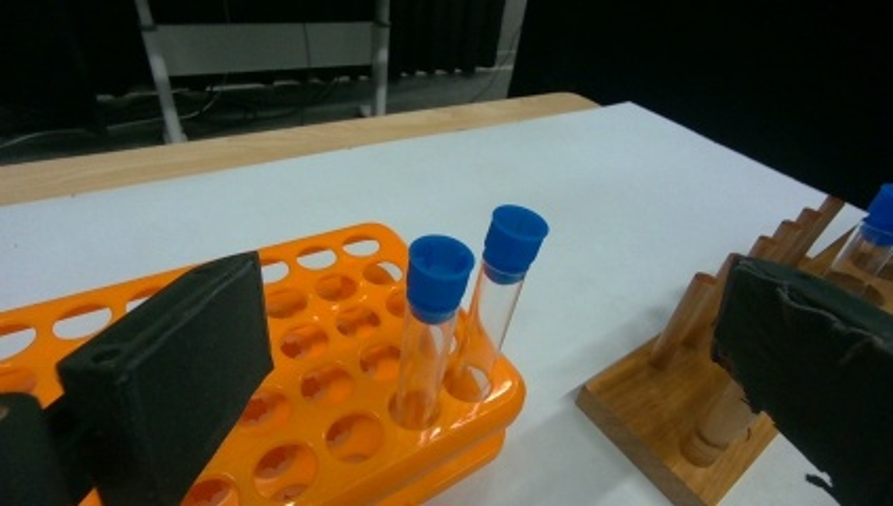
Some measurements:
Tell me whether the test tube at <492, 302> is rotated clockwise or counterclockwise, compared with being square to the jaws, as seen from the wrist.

clockwise

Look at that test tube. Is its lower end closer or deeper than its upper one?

deeper

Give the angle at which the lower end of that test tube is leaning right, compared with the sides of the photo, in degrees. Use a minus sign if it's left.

-18

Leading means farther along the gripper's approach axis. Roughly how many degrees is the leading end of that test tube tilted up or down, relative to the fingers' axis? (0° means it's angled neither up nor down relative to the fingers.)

69 deg down

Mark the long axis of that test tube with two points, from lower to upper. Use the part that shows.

<461, 400> and <523, 207>

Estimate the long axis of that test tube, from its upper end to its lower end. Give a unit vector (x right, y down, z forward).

(-0.16, 0.77, 0.61)

